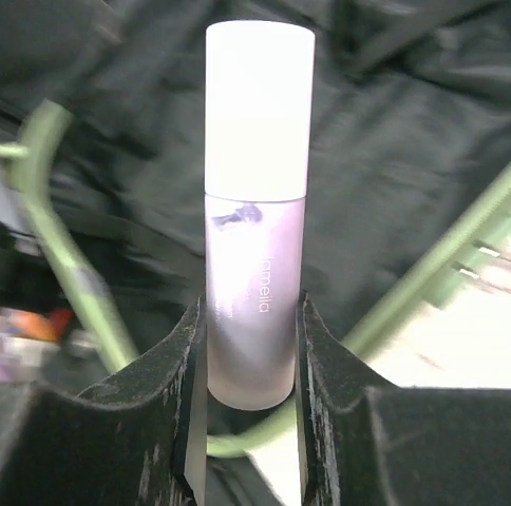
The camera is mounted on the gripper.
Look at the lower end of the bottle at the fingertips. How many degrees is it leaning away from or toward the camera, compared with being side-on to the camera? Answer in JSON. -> {"direction": "away", "degrees": 17}
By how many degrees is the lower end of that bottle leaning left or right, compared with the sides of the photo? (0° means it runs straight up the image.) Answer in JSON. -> {"direction": "left", "degrees": 1}
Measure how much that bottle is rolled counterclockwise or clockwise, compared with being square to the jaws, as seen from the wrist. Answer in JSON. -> {"direction": "clockwise", "degrees": 3}
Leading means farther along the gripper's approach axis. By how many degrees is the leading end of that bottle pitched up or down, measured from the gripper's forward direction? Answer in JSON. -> {"direction": "up", "degrees": 58}
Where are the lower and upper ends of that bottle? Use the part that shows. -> 250,409 and 260,21
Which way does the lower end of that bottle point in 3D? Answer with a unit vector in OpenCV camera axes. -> (-0.03, 0.95, 0.31)
